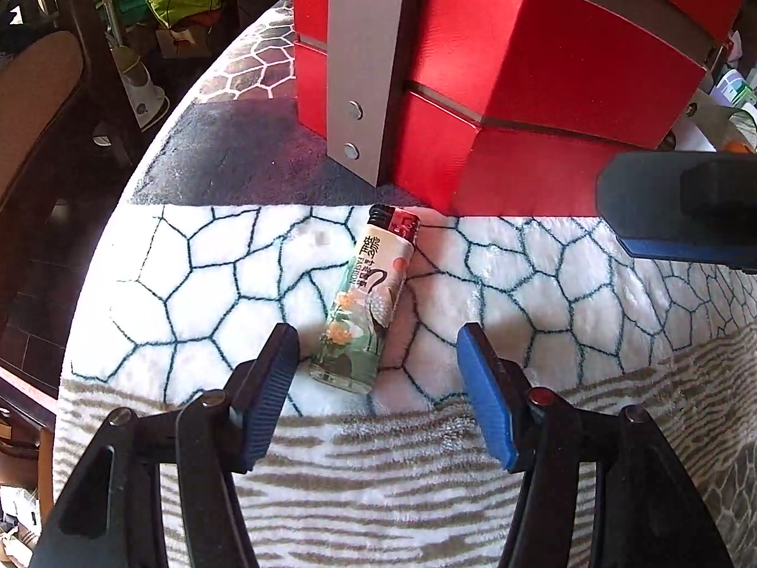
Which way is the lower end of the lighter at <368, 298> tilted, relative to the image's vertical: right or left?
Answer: left
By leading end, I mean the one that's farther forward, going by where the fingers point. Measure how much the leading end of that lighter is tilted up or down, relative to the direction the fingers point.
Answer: 40° up
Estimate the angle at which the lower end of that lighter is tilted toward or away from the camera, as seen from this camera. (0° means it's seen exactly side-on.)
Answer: 26° toward
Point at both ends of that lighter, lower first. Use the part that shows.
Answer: <336, 388> and <399, 208>
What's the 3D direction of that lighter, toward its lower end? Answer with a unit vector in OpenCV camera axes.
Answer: x=-0.29, y=0.84, z=-0.45
